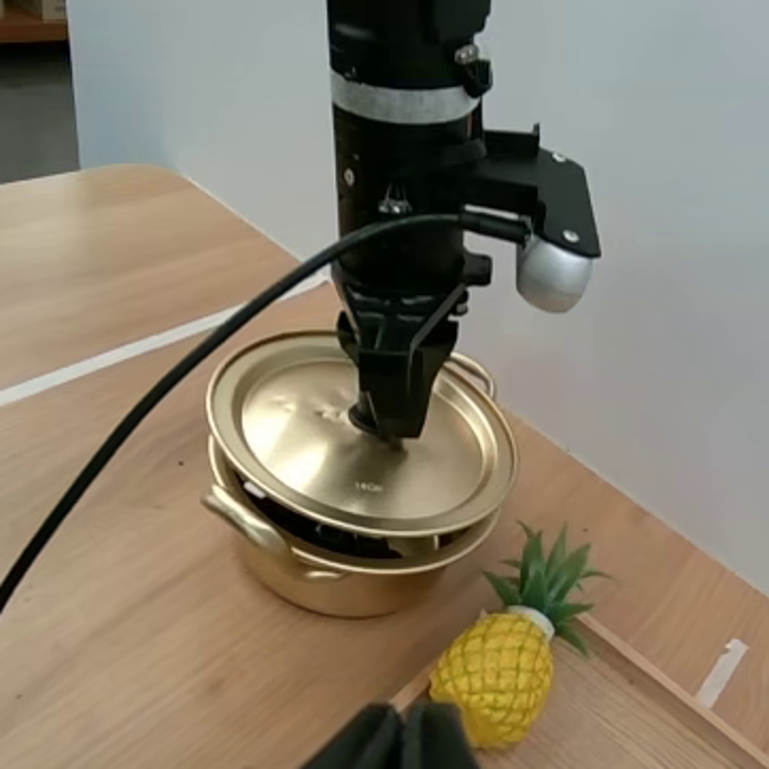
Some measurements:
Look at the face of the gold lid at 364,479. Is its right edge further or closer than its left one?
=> Further
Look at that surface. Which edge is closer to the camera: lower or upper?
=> Lower
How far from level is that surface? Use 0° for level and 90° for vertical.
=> 6°
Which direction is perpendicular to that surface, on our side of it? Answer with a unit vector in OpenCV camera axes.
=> (0.32, -0.75, -0.58)
